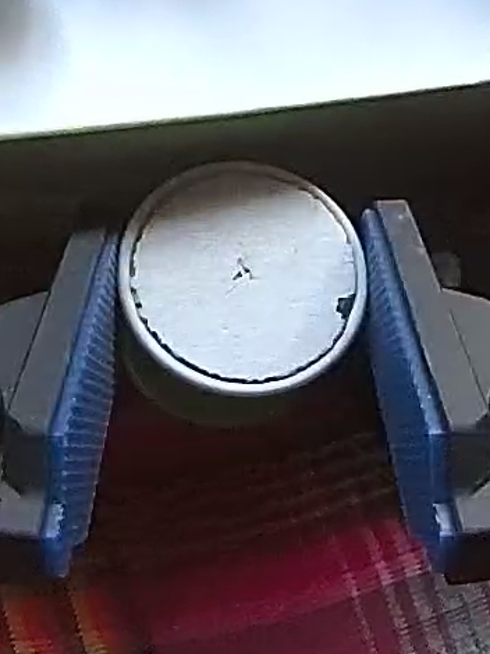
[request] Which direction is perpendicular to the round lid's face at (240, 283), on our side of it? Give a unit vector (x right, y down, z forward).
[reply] (0.13, -0.36, -0.92)
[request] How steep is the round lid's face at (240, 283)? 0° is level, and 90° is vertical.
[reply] 5°
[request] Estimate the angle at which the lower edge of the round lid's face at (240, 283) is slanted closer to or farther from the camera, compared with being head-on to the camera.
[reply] Closer by 24°
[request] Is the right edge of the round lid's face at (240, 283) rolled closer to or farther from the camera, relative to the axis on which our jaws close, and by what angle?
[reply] Farther by 7°
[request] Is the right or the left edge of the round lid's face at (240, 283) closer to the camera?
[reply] Left
